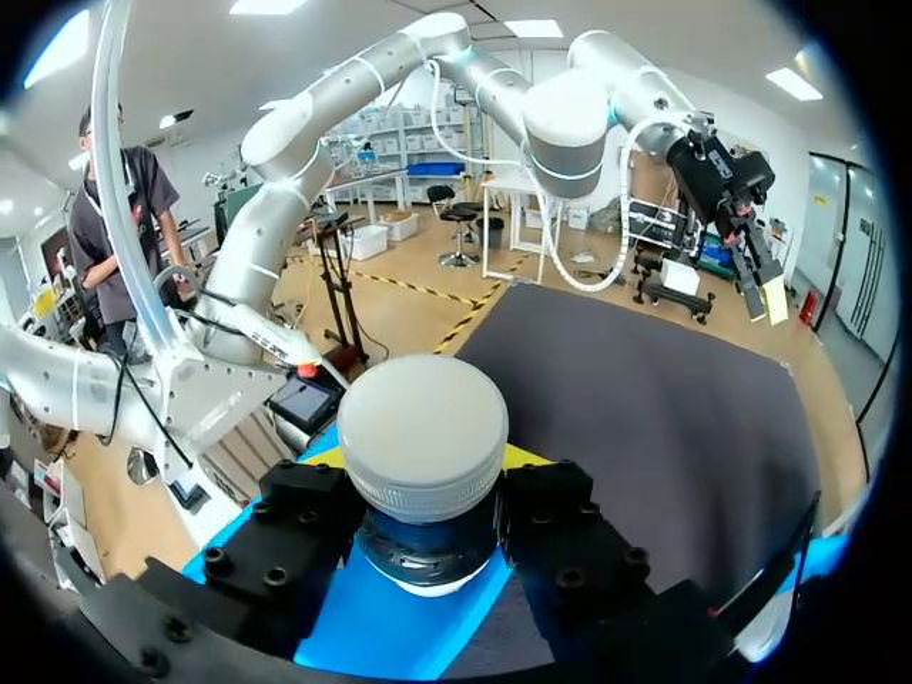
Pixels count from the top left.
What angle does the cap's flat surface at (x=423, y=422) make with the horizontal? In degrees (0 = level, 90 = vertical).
9°.
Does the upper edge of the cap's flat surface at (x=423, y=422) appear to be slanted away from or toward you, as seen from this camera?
Away.
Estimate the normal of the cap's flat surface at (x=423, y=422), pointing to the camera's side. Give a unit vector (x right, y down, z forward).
[0.02, -0.68, -0.74]
